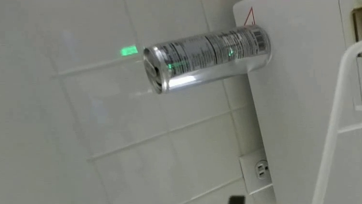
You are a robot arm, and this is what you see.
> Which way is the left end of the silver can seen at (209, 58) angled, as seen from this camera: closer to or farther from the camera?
Closer
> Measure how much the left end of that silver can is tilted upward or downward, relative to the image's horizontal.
12 degrees down
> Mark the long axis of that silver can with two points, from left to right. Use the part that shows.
(146, 72) and (270, 45)
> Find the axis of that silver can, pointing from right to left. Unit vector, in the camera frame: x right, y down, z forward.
x=-0.90, y=0.26, z=-0.34
